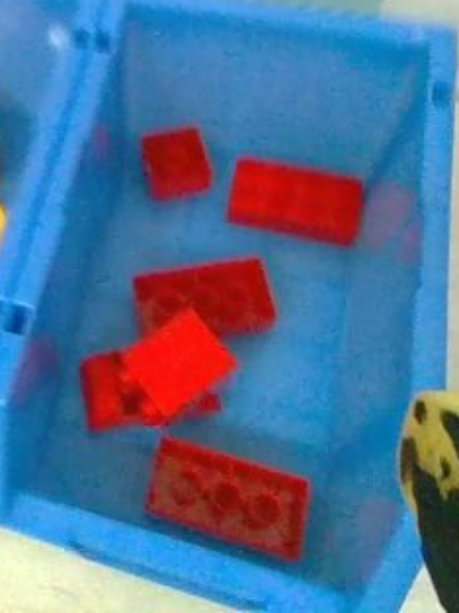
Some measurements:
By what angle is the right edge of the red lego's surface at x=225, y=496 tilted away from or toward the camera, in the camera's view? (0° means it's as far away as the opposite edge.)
4 degrees away

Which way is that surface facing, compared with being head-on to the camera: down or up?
up

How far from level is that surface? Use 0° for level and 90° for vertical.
6 degrees

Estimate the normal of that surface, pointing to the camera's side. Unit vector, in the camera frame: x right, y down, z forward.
x=0.07, y=-0.36, z=-0.93

